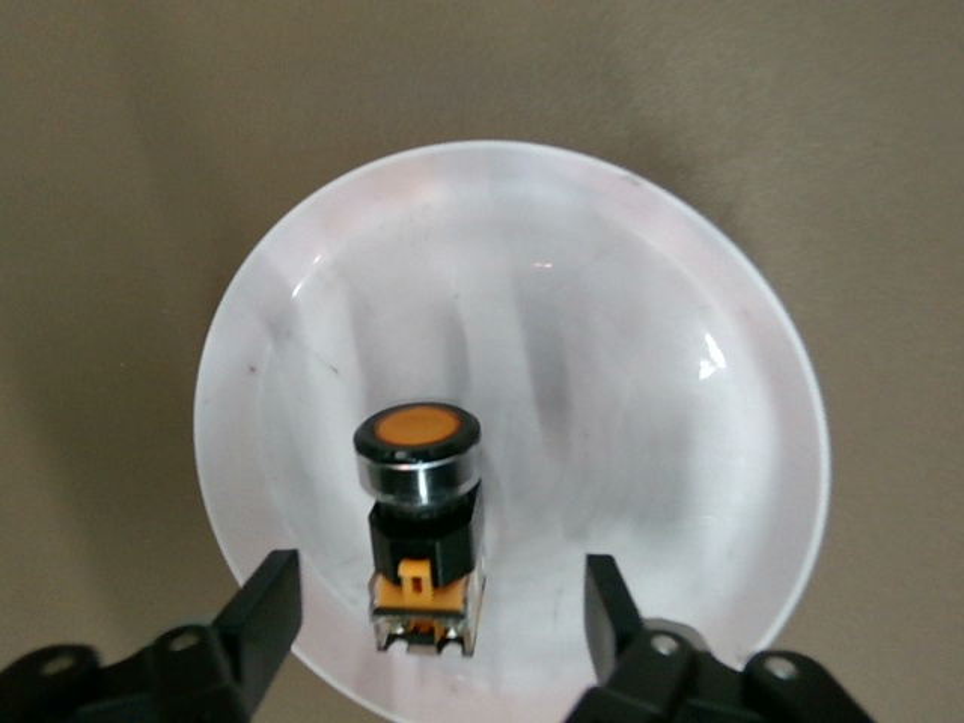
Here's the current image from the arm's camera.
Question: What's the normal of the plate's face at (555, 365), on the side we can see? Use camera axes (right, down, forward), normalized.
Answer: (-0.20, 0.20, -0.96)

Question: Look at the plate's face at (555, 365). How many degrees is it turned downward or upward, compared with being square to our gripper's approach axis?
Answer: 5 degrees down

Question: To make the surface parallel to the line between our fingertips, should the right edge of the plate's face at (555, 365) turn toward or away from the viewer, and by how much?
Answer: turn it 12 degrees away from the viewer

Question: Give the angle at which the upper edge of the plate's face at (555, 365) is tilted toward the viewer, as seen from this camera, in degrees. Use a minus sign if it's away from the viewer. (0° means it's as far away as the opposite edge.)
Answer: 12

